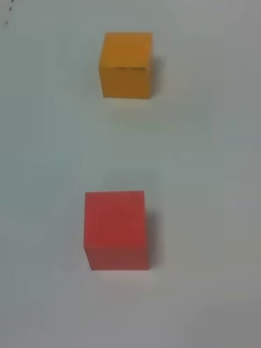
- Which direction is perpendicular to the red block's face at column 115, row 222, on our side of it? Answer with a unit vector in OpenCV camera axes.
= x=-0.07, y=-0.49, z=-0.87
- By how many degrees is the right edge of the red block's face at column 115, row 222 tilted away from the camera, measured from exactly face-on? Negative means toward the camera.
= -6
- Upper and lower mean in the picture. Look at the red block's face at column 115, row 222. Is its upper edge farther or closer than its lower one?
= Farther
